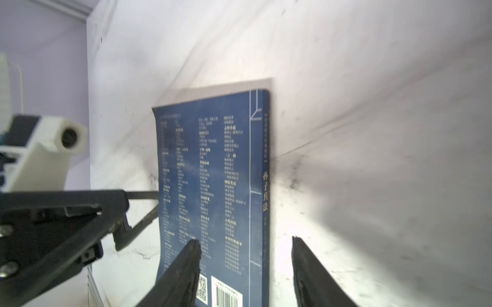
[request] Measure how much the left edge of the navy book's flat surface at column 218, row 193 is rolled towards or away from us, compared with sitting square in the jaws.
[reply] 35 degrees away
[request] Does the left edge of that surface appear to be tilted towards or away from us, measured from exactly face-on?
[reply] away
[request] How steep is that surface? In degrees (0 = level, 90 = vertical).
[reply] 4 degrees
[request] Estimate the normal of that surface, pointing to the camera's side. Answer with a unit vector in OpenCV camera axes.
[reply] (-0.56, 0.05, -0.83)
